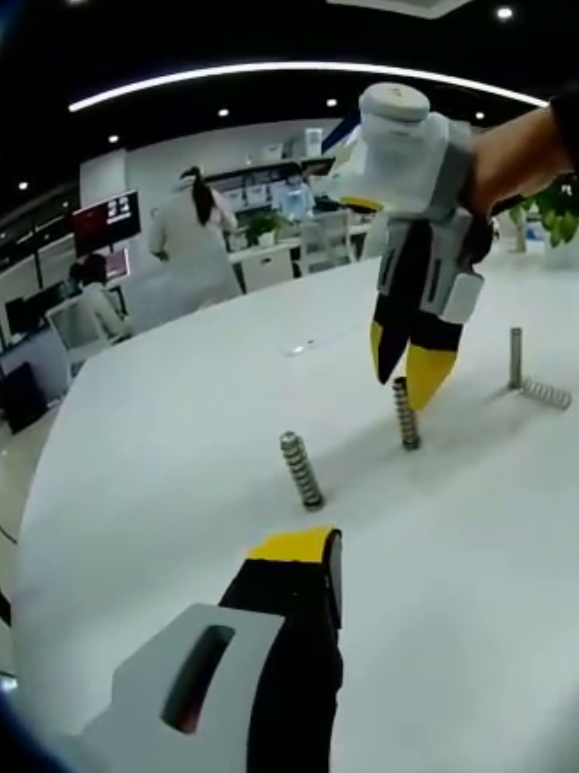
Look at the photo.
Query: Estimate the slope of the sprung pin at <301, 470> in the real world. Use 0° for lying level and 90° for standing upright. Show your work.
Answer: Ends: lower <316, 507>; upper <286, 432>
Axis, upper to lower (right, down, forward): x=0.26, y=0.88, z=0.40
Up: x=-0.28, y=-0.87, z=-0.40
Result: 89°.
